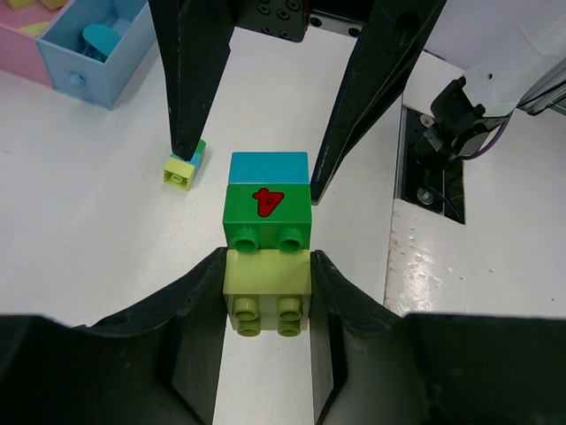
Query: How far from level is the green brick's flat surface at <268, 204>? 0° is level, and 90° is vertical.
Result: 20°
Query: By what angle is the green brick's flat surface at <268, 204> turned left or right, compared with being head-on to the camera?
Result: 3° left
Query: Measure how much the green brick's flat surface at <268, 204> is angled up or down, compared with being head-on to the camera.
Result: 38° up
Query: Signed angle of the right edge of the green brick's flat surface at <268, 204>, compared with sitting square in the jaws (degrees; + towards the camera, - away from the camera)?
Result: 1
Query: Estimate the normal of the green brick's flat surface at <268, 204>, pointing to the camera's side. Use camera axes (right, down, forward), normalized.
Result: x=-0.01, y=-0.59, z=-0.80
